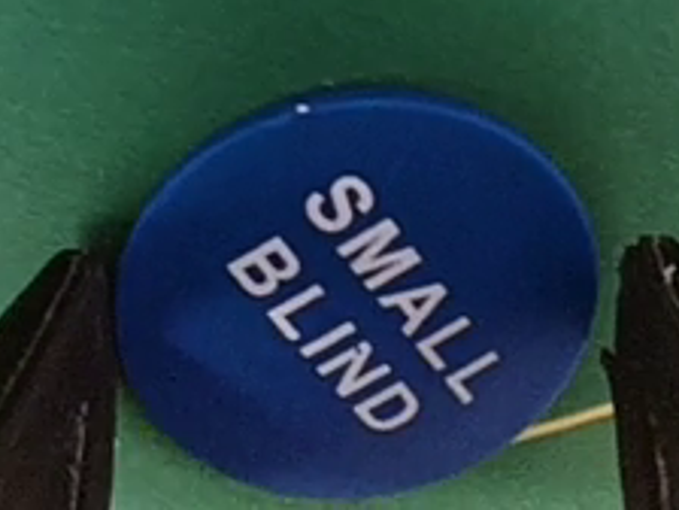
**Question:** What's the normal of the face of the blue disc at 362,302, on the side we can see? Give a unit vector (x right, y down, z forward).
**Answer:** [0.08, 0.48, -0.87]

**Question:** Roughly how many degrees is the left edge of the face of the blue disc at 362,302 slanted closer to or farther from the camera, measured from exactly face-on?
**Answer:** closer by 7 degrees

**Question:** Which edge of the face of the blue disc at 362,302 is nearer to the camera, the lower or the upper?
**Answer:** upper

